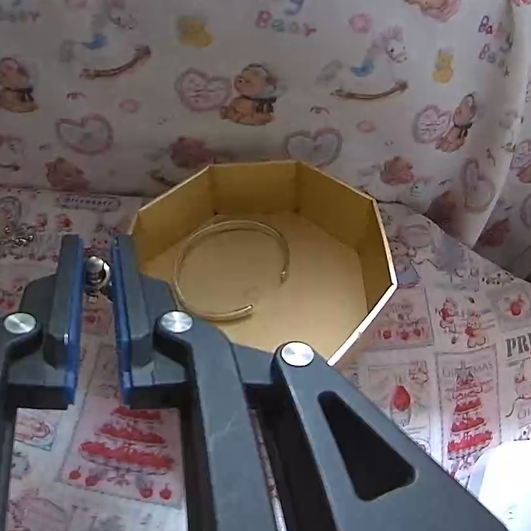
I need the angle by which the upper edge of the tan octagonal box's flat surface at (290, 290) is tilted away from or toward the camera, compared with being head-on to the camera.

Away by 32°.

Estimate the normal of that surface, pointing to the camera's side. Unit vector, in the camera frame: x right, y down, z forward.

x=0.02, y=-0.59, z=-0.81

